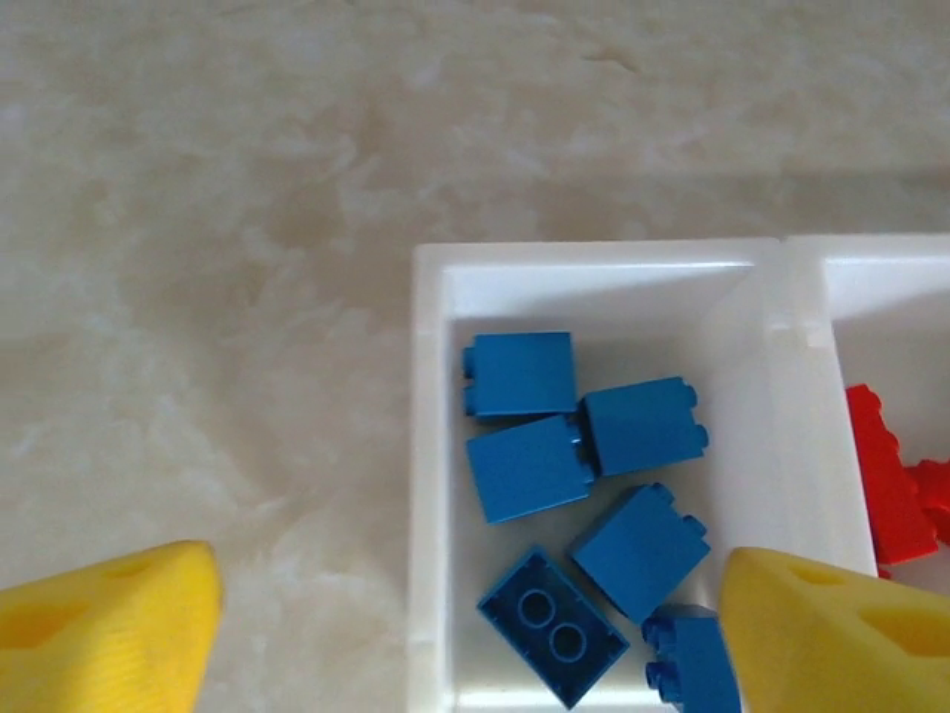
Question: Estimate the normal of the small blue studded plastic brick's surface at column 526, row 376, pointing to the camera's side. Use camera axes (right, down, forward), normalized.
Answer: [-0.01, -0.28, -0.96]

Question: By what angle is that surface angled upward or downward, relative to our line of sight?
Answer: 15 deg upward.

